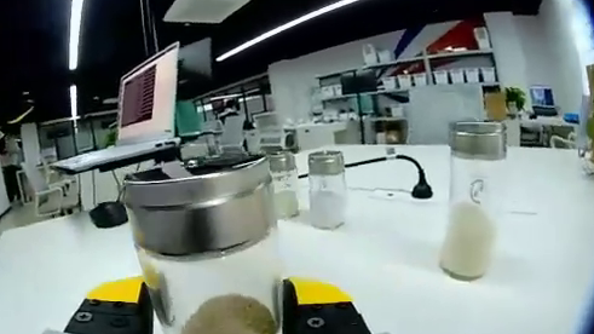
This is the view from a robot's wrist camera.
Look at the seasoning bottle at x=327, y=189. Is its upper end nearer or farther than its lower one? Nearer
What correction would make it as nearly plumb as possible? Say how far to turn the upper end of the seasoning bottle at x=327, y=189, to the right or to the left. Turn it 2 degrees left
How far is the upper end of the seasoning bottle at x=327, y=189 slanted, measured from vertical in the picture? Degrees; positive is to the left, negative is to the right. 0
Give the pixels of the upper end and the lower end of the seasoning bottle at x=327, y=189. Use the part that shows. x=326, y=151 and x=326, y=228
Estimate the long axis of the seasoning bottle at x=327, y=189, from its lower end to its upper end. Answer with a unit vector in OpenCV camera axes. (-0.05, -0.99, -0.14)
